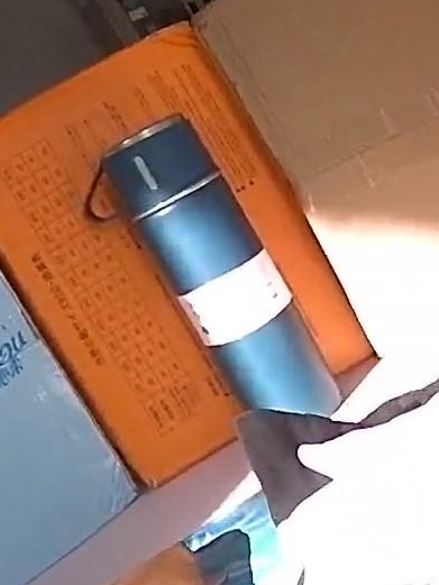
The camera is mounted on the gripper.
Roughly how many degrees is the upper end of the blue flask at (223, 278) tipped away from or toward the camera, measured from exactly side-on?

Toward by 11 degrees

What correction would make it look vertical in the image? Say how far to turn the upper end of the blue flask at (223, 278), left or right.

Turn it right by 31 degrees

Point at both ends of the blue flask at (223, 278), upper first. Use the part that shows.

(134, 133) and (310, 425)

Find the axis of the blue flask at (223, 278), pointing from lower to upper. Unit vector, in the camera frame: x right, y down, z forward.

x=-0.50, y=-0.84, z=-0.19

